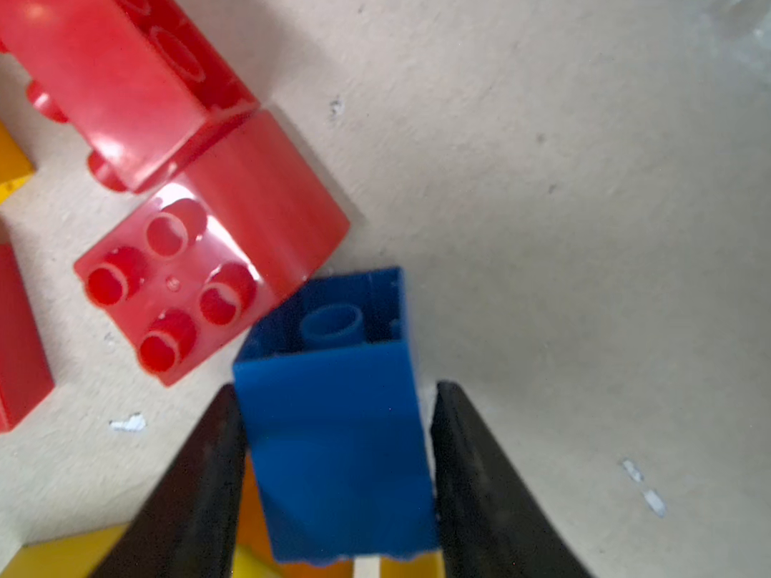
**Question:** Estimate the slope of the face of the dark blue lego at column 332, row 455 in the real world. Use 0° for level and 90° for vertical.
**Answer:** 2 deg

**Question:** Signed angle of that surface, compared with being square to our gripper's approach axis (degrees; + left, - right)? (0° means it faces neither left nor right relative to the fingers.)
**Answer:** 7

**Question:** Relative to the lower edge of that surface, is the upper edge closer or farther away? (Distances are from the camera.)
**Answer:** Closer

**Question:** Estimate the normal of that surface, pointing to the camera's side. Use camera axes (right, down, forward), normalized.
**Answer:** x=-0.01, y=0.39, z=-0.92

